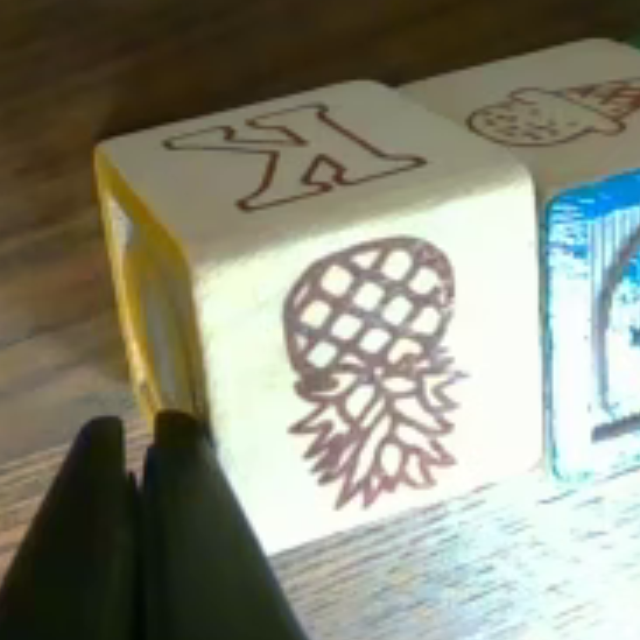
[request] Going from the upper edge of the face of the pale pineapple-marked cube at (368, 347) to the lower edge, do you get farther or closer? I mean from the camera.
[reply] farther
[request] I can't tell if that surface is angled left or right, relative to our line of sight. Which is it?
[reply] right
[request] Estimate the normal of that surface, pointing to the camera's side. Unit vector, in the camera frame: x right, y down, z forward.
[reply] [0.39, 0.41, -0.83]
